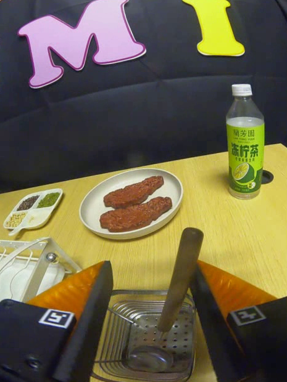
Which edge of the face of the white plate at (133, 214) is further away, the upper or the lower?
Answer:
Upper.
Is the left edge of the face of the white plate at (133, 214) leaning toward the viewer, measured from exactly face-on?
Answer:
No.
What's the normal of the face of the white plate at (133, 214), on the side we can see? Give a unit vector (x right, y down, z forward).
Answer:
(-0.27, -0.79, -0.55)
